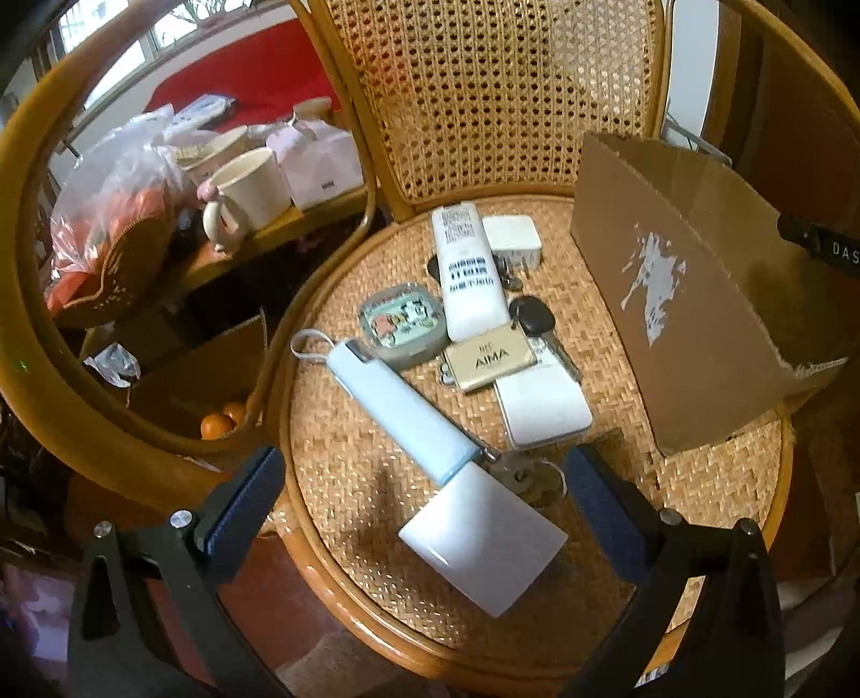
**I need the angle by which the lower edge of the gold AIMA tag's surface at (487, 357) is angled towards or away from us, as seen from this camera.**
Towards by 18°

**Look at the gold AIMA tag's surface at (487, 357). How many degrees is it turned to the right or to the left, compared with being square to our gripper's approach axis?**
Left by 20°

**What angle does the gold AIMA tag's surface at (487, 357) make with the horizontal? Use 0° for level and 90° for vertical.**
17°

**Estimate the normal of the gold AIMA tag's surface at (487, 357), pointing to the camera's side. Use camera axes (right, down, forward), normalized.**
x=-0.26, y=-0.34, z=-0.91

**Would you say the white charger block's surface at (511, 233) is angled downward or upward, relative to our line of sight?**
Up

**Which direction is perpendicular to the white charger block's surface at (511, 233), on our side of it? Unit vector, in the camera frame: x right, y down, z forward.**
x=-0.12, y=-0.56, z=-0.82

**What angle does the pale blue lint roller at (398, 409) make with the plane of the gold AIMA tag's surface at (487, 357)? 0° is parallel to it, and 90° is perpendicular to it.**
5°

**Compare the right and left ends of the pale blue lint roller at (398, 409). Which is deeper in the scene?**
Left

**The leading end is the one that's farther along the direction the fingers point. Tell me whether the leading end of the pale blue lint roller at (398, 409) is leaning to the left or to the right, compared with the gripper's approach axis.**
Left

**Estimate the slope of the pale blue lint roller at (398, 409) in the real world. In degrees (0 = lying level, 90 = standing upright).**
0°

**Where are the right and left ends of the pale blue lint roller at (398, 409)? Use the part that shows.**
(465, 470) and (334, 345)

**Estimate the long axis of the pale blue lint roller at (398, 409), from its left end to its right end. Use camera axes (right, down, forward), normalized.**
x=0.69, y=0.53, z=-0.49

